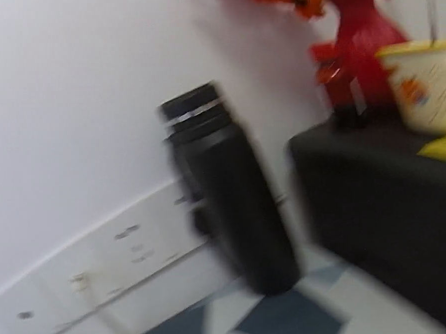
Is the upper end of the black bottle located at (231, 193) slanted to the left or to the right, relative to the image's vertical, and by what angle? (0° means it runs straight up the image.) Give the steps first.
Ends: upper (178, 96); lower (277, 294)
Result: left by 27 deg
